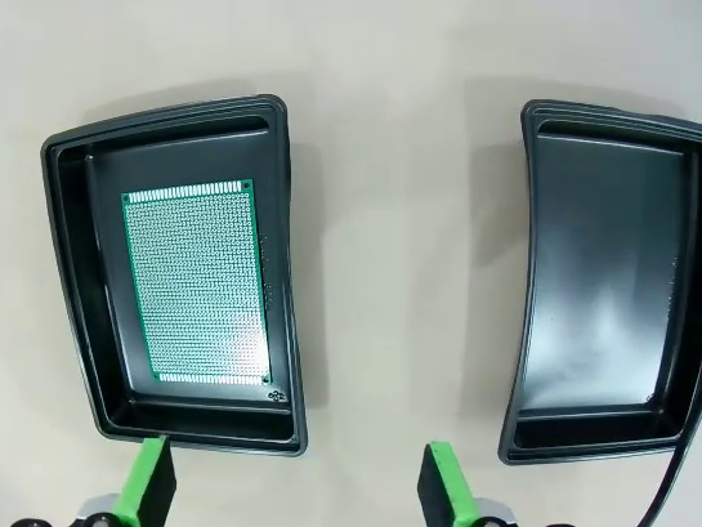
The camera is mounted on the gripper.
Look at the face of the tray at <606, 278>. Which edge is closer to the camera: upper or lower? upper
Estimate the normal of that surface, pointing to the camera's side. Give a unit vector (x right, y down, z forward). [-0.05, 0.22, -0.97]
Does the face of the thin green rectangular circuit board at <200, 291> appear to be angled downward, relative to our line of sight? yes
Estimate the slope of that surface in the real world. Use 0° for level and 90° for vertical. 1°
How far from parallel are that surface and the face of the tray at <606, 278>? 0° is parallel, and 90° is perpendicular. 1°
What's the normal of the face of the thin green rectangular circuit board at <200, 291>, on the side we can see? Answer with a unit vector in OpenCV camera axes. [-0.05, 0.23, -0.97]
